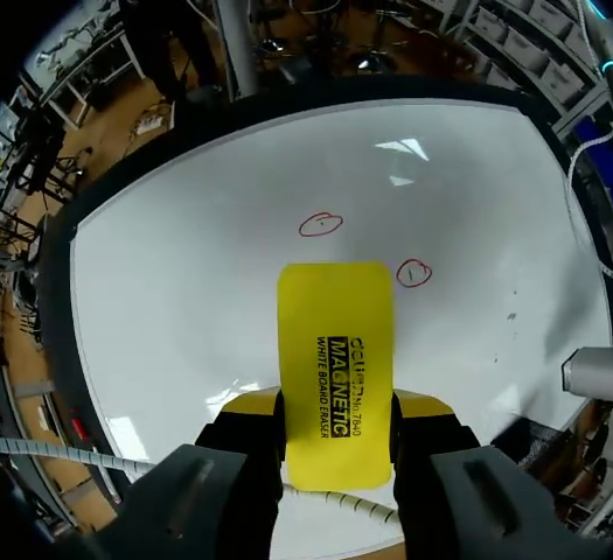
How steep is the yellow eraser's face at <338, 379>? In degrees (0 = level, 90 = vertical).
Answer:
4 degrees.
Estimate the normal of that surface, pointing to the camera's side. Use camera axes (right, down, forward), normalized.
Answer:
(-0.10, -0.21, -0.97)
